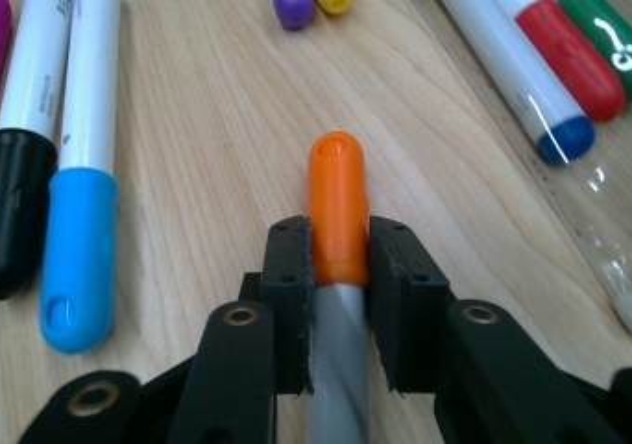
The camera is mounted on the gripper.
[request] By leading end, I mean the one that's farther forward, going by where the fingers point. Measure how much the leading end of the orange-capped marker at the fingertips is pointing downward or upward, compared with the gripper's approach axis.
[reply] 52° upward
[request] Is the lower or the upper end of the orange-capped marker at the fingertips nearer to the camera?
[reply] the lower end
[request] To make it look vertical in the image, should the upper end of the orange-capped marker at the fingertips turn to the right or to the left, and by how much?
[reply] turn it 2° to the right
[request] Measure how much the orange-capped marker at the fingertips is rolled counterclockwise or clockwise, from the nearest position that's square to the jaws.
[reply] 1° counterclockwise
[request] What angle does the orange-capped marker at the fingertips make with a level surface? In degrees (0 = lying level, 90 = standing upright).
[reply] 4°
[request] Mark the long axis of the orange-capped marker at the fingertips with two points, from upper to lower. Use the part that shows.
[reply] <335, 132> and <341, 286>
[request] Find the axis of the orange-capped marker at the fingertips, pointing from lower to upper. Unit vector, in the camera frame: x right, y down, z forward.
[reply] [-0.02, -0.93, 0.36]
